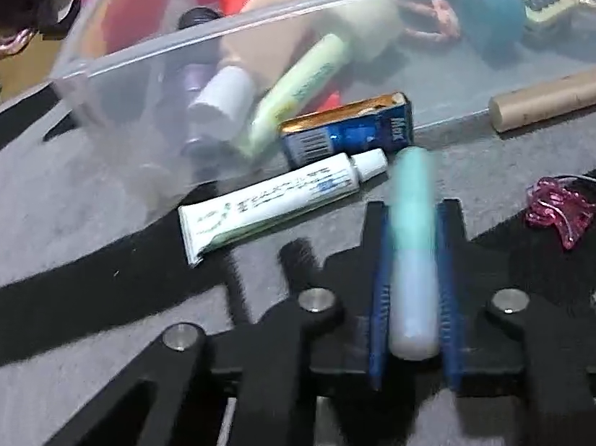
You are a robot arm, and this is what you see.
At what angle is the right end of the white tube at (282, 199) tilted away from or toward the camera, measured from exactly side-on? 6 degrees toward the camera
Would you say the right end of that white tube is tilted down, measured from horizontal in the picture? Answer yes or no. No
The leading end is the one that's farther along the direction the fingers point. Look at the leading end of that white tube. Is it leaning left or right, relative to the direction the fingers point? Right
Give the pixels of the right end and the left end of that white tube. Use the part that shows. (385, 157) and (178, 238)
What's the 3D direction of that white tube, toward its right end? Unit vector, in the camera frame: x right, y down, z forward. x=0.92, y=-0.38, z=-0.08
